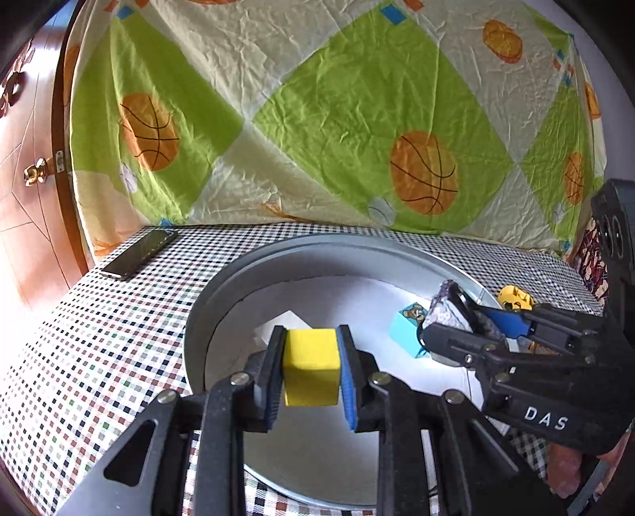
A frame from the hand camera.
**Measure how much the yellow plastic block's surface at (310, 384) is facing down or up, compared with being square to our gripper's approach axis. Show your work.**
Normal (right, down, forward): [0.00, 0.35, -0.94]
Fingers: [-0.04, -0.21, 0.98]
Result: down by 8 degrees

